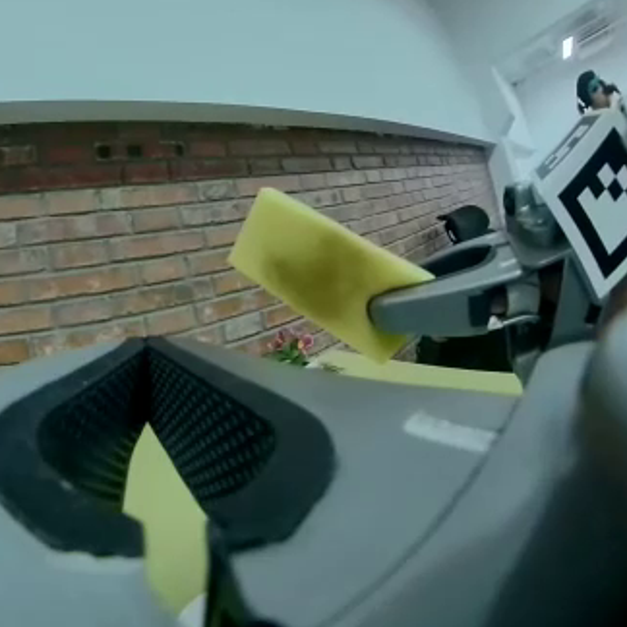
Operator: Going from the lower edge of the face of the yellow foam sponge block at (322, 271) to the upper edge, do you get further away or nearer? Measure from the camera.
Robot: Nearer
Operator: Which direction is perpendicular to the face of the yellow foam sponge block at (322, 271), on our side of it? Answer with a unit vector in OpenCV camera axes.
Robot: [-0.16, 0.33, -0.93]
